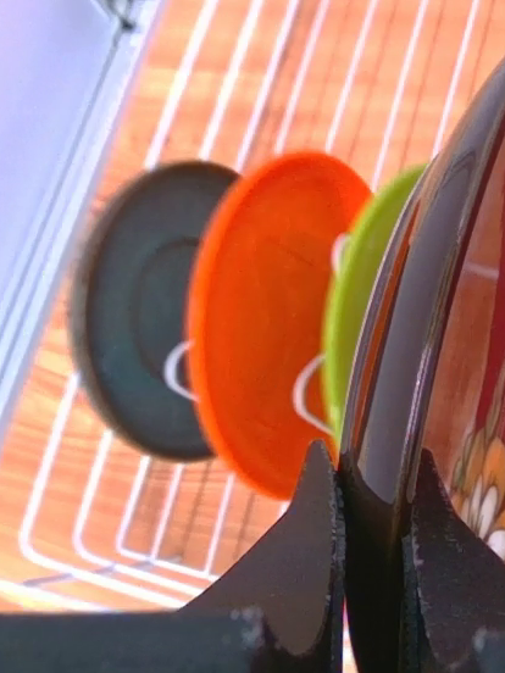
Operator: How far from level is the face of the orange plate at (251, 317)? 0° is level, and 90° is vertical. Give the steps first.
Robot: Normal (right, down, forward): (0.72, 0.08, -0.69)
Up: (-0.38, -0.33, -0.87)
Result: 73 degrees
